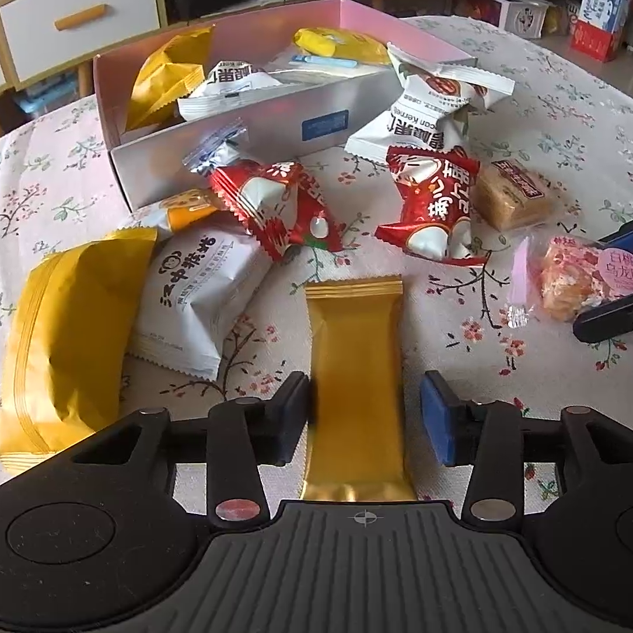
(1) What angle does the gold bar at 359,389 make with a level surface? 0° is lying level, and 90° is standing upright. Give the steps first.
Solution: Ends: upper 360,276; lower 358,502
Axis, lower to upper (right, down, forward): (0.07, -0.81, 0.58)
Up: (-0.06, -0.58, -0.81)
Result: 0°.
